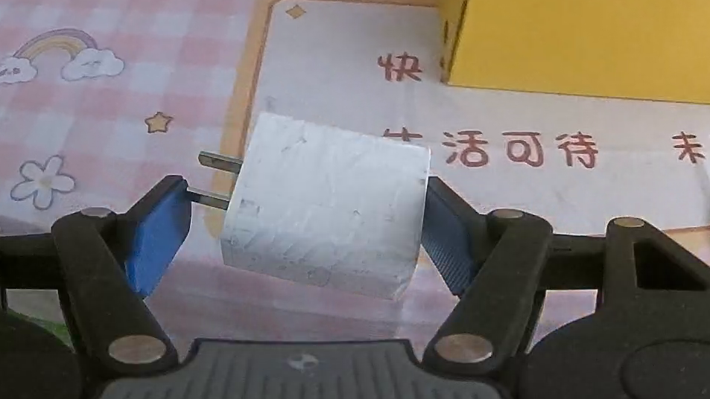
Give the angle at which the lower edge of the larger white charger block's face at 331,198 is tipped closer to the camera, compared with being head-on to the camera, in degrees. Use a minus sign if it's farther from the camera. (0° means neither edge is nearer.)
22
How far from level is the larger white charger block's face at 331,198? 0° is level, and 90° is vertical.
11 degrees.
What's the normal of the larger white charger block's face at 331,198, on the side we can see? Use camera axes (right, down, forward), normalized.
[0.14, -0.37, -0.92]
